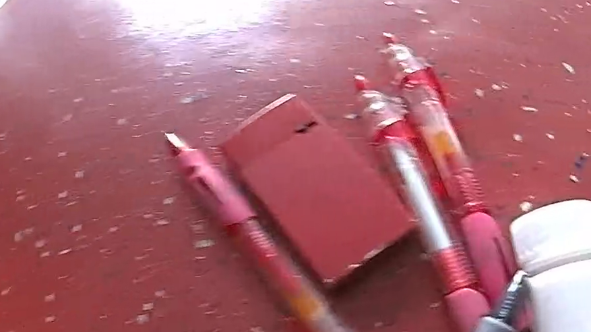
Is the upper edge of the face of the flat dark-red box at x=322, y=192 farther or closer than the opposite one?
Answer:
Farther.
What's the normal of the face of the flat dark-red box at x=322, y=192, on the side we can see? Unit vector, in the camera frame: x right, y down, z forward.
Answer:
(-0.15, -0.52, -0.84)
